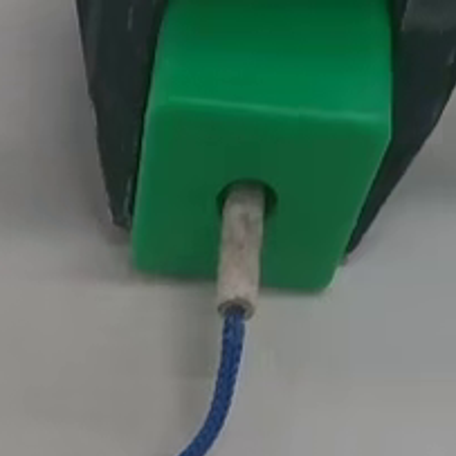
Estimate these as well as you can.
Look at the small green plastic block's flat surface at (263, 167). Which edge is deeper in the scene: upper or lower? lower
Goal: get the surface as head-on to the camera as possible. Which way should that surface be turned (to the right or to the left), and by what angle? turn it right by 1 deg
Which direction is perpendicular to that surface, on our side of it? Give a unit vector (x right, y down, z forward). (-0.04, 0.68, -0.73)
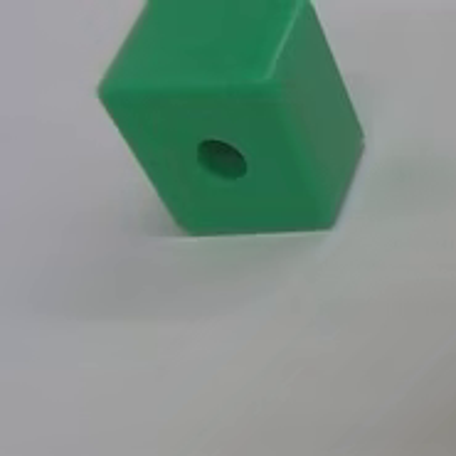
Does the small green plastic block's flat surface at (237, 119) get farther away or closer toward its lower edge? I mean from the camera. farther away
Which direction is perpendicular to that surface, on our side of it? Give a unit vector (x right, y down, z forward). (-0.29, 0.62, -0.73)
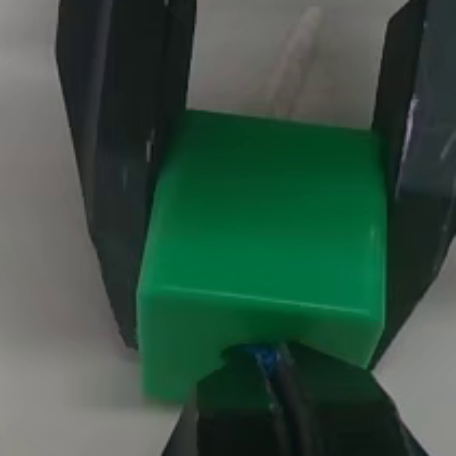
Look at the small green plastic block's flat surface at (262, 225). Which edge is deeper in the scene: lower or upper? upper
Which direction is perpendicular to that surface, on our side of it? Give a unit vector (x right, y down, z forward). (0.04, -0.66, -0.75)
